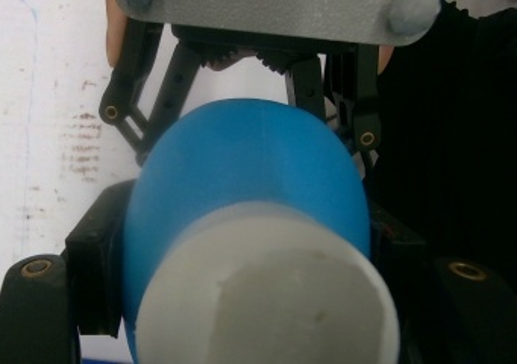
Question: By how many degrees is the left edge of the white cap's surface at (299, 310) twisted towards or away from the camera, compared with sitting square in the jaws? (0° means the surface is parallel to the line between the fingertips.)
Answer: 4 degrees towards

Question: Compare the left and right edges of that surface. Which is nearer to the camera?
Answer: Left

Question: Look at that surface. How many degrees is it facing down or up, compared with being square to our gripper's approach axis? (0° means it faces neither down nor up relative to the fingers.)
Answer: 16 degrees up

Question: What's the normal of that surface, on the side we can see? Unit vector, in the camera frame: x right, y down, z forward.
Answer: (0.25, 0.02, -0.97)

